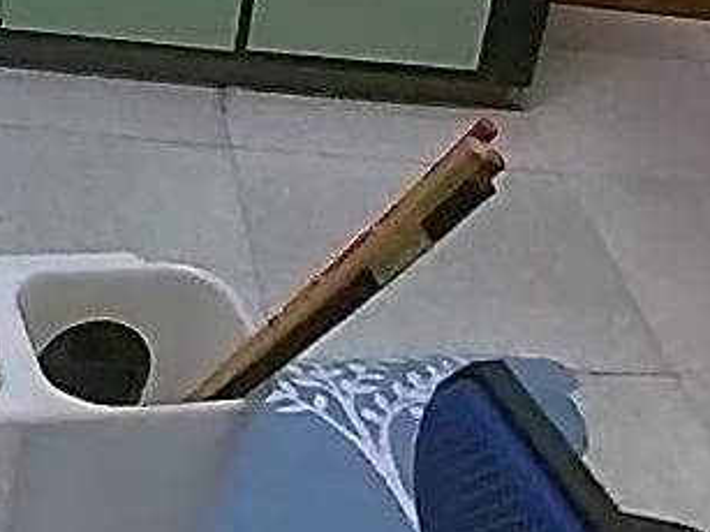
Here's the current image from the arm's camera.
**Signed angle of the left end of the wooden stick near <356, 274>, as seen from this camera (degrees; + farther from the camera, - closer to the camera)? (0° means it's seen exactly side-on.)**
31

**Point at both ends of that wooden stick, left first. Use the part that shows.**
<201, 404> and <506, 138>

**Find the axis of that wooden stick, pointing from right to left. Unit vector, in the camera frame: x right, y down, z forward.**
(-0.65, 0.56, 0.50)

